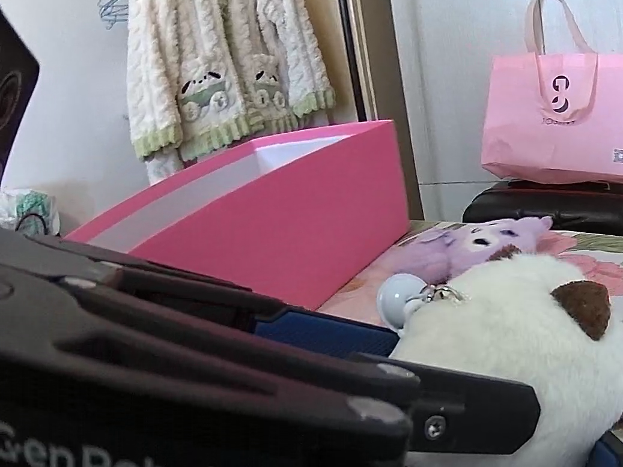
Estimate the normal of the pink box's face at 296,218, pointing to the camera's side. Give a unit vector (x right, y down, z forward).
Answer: x=0.73, y=0.03, z=-0.68
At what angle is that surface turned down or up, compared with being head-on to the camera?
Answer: 1 degree down
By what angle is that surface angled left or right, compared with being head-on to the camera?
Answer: 45 degrees right
